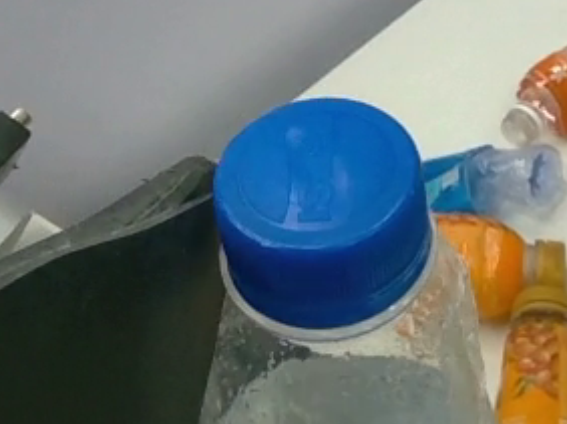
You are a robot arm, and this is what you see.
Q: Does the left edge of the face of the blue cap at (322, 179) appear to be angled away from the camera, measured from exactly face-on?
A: Yes
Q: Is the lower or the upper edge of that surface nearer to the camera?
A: The lower edge
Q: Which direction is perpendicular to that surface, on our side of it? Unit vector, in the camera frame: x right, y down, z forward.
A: [-0.16, -0.60, -0.78]
